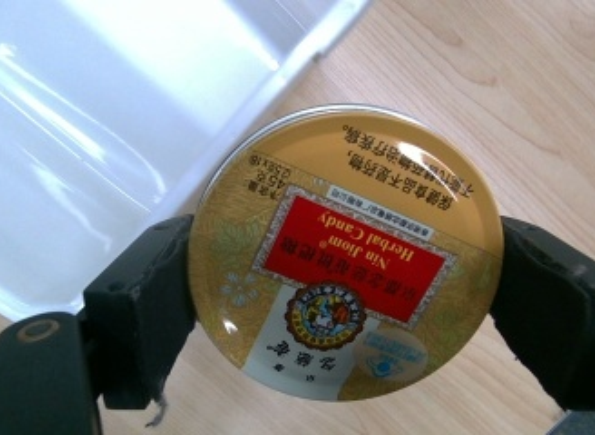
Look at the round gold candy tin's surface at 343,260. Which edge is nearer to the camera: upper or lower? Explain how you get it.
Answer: Normal (right, down, forward): [0.01, 0.24, -0.97]
Result: Upper
